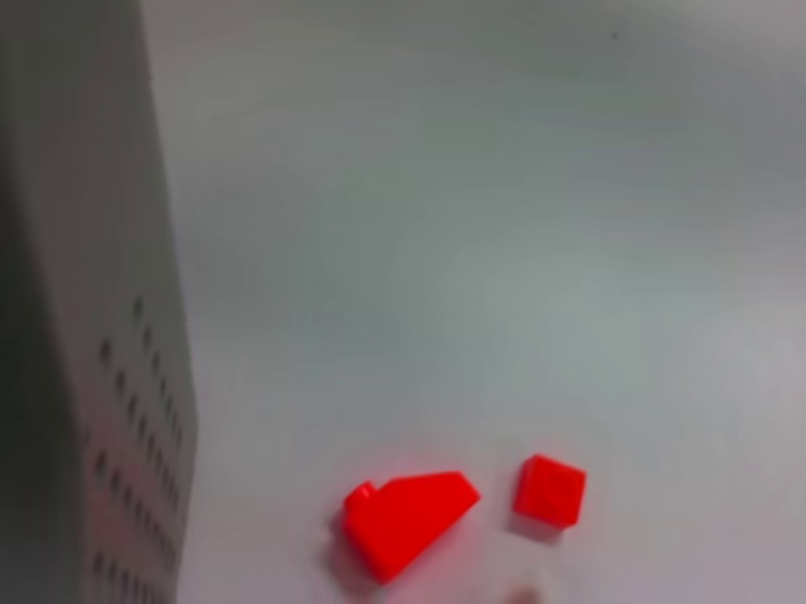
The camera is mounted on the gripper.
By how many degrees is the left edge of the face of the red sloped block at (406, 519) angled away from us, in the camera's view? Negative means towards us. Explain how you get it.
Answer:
Normal (right, down, forward): x=0.15, y=-0.44, z=-0.88
Result: -9
